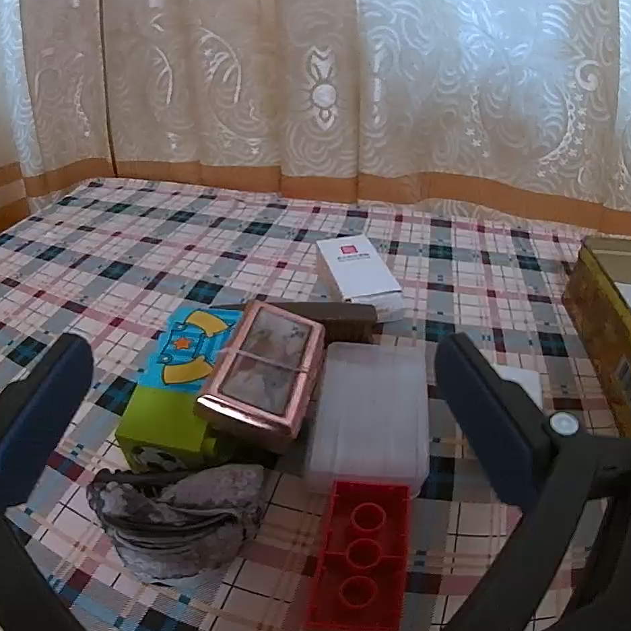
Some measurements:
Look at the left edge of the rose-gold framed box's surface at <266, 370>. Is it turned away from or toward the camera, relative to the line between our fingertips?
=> Toward the camera
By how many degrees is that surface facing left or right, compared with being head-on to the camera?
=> Right by 18 deg
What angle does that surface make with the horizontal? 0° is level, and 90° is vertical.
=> 15 deg
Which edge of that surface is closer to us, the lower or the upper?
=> The lower edge
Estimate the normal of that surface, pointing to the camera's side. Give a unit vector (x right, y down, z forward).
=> x=0.30, y=-0.72, z=-0.62
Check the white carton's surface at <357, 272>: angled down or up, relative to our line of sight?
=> Up
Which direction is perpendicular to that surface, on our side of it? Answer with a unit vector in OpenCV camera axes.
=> x=0.03, y=-0.76, z=-0.64
